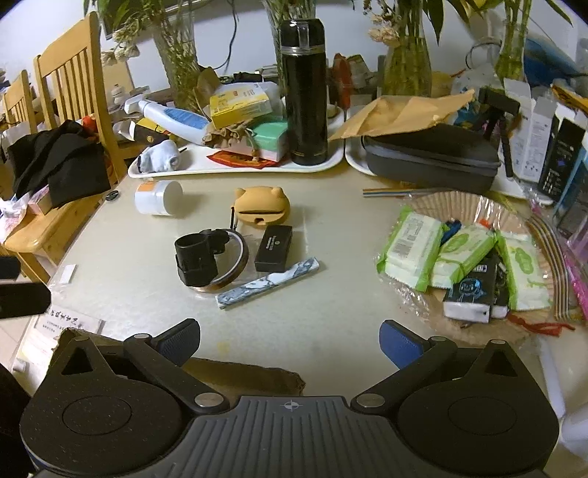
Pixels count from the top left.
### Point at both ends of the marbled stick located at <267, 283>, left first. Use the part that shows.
<216, 303> and <319, 263>

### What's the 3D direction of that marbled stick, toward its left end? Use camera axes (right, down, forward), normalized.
(-0.92, 0.34, -0.22)

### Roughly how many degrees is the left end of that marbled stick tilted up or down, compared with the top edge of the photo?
Down by 21 degrees

